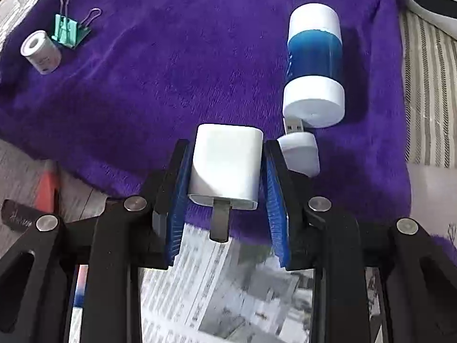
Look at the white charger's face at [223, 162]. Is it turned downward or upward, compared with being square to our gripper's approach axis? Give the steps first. Normal (right, down, forward): [-0.11, -0.18, -0.98]
Fingers: [0.00, -0.56, 0.83]
Result: Upward
